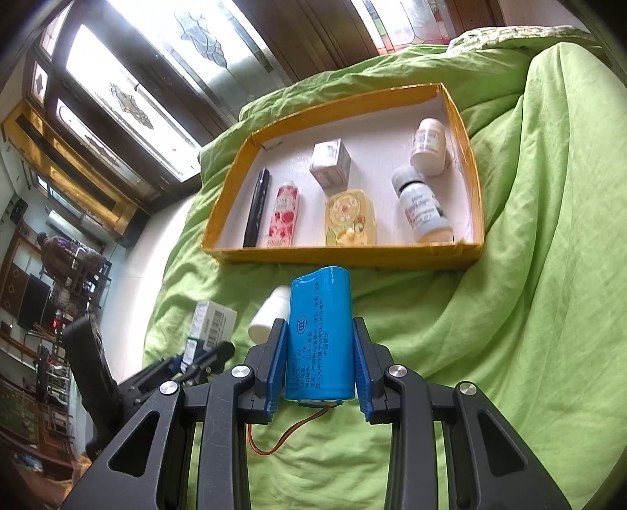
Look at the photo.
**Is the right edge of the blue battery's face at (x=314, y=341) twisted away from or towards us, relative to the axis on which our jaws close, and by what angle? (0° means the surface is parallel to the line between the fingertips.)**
towards by 33°

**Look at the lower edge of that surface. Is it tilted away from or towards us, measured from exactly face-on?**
towards

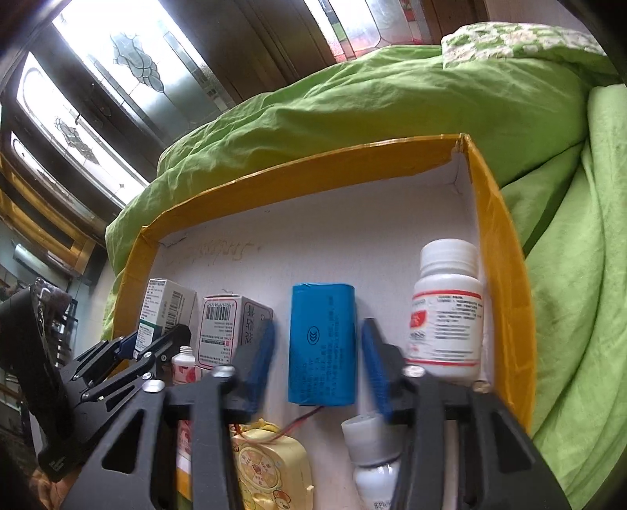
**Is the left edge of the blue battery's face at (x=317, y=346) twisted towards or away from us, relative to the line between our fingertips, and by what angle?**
away by 21°

